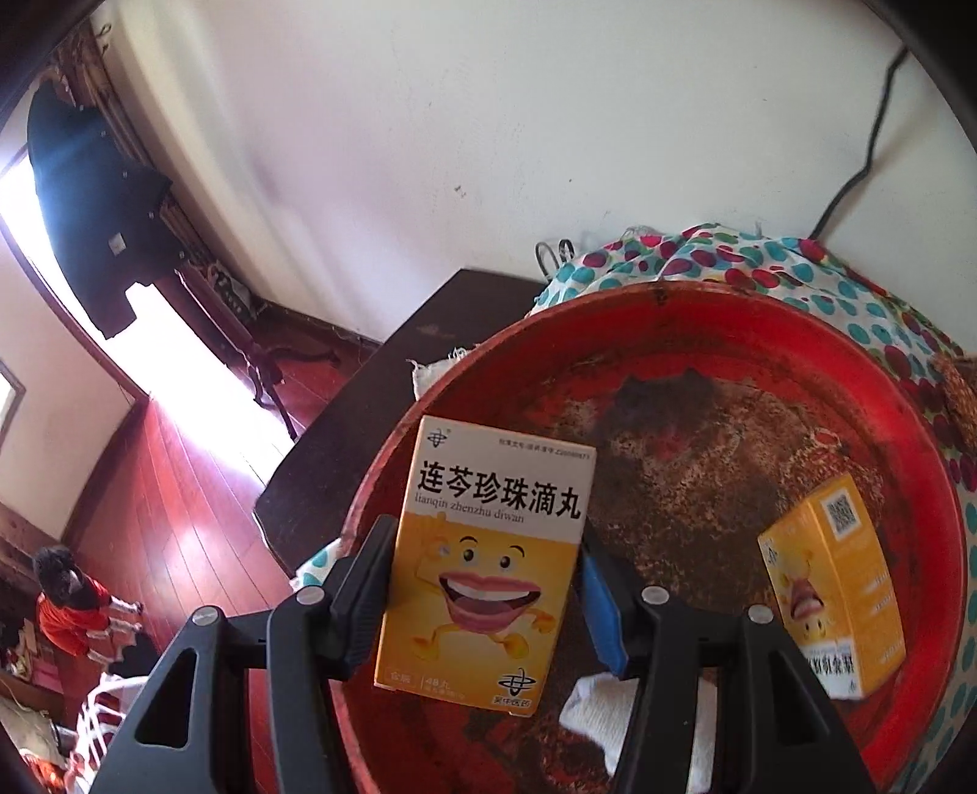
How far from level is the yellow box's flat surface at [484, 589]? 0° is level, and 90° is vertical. 27 degrees
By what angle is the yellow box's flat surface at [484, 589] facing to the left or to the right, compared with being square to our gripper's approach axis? 3 degrees to the left
